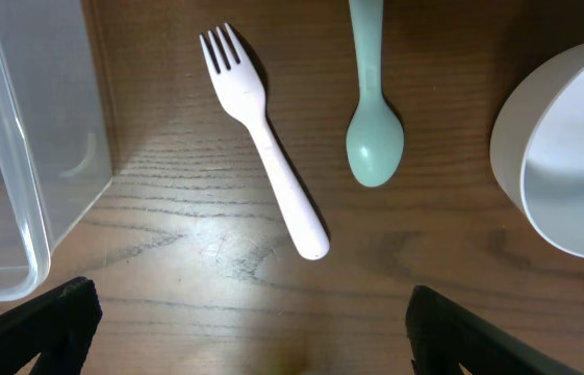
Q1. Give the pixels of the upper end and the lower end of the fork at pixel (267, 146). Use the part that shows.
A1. (212, 28) and (319, 258)

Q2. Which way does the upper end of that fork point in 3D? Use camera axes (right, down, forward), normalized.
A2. x=-0.38, y=-0.83, z=-0.41

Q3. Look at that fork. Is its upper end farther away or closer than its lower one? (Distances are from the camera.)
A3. closer

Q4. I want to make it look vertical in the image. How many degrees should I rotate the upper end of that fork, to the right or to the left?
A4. turn it to the right by 25 degrees

